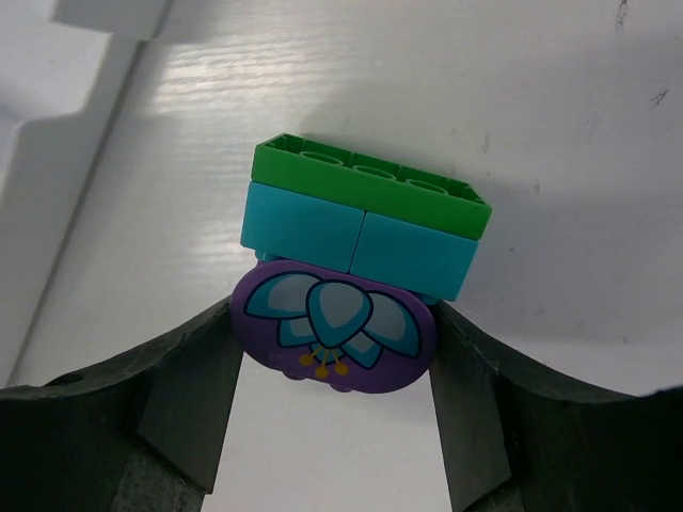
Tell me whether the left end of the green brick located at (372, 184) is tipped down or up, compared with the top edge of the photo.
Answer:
Up.
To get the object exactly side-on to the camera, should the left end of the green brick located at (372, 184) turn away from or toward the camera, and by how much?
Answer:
0 deg.
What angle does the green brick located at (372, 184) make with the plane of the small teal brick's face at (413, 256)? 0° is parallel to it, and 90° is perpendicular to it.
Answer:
3 deg.
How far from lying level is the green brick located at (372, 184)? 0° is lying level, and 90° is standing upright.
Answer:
1 deg.
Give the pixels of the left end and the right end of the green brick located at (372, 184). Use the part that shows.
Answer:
(255, 151) and (489, 217)
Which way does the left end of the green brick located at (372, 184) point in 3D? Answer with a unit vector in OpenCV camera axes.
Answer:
[-0.96, -0.27, 0.02]
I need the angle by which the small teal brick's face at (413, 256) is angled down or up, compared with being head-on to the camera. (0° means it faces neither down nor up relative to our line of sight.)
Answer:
19 deg down.
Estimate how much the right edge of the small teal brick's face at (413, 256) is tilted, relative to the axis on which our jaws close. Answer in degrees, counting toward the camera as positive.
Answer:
1
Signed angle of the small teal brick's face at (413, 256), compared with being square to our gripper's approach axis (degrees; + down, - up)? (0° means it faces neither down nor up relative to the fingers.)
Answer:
-32
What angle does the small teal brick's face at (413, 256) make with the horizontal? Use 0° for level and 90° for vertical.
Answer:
6 deg.
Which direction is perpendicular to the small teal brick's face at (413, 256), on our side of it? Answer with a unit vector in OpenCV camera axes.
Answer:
[-0.05, 0.32, -0.95]
